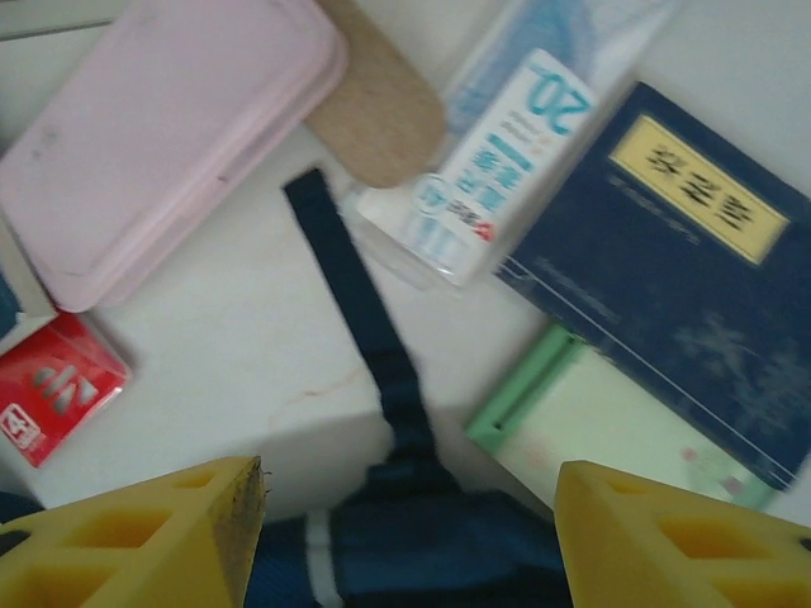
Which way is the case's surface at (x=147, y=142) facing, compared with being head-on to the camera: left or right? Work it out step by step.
Normal (right, down, forward): (-0.18, 0.11, -0.98)
Result: Left
